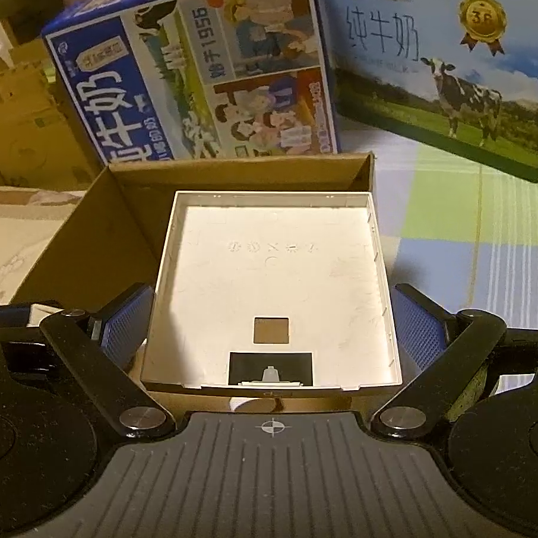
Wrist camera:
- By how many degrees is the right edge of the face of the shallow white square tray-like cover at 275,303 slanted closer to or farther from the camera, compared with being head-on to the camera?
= 0°
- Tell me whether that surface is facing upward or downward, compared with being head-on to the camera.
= up
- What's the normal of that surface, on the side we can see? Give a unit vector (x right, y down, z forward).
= (-0.02, -0.60, -0.80)
